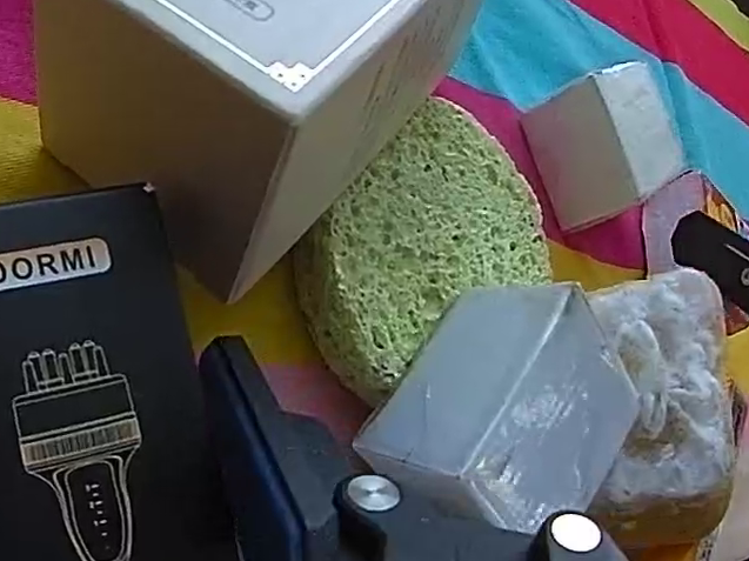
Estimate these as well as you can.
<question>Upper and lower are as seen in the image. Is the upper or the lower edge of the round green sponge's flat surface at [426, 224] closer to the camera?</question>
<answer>The lower edge.</answer>
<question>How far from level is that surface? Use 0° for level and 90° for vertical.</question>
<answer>1 degree.</answer>
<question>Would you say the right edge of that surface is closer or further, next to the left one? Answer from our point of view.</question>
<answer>Further.</answer>
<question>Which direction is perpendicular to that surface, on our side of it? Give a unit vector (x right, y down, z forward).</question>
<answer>x=0.64, y=-0.18, z=-0.75</answer>
